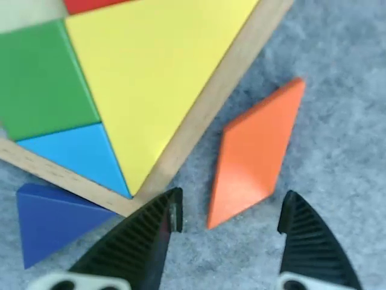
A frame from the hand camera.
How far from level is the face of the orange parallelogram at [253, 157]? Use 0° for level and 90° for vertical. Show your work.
Normal (right, down, forward): (0.02, 0.42, -0.91)
Up: (-0.05, 0.40, -0.91)
Result: 4 degrees
